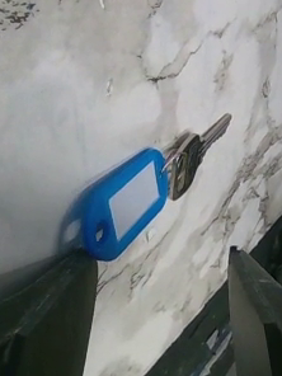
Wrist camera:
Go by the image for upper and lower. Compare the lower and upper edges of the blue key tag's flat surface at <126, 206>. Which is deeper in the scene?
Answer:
Lower
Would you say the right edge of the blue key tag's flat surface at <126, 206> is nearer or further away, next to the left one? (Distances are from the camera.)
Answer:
Further away
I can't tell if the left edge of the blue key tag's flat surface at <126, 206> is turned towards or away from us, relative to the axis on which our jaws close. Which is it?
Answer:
Towards
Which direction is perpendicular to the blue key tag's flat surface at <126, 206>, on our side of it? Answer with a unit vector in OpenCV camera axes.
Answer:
[0.85, 0.14, -0.50]
